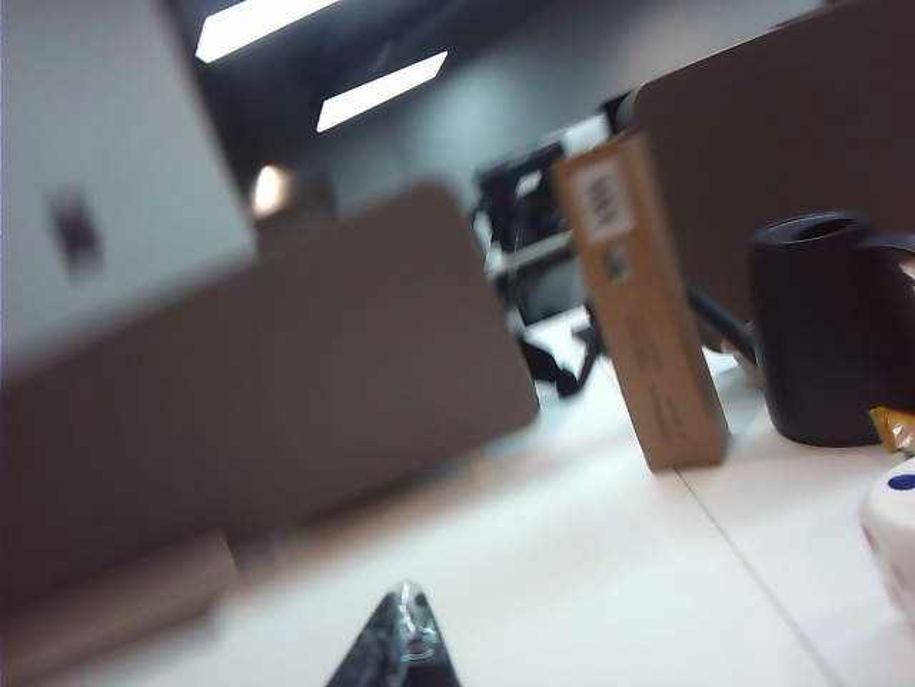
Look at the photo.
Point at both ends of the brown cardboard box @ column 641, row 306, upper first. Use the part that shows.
column 591, row 147 and column 693, row 468
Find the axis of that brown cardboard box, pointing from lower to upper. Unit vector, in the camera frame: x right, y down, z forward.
x=-0.34, y=-0.92, z=-0.17
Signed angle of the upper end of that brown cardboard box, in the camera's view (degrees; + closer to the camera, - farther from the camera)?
13
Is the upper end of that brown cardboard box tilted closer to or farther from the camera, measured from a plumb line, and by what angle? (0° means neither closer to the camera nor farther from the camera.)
0 degrees
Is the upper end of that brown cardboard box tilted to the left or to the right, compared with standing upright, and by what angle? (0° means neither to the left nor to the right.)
to the right by 4 degrees
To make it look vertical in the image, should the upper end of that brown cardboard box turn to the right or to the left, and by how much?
turn it to the right by 17 degrees
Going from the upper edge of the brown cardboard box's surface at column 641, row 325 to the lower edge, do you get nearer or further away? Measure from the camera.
further away
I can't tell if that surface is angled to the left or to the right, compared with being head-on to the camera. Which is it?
to the left
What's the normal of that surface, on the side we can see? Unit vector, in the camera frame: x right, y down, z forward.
x=-0.47, y=0.33, z=-0.82
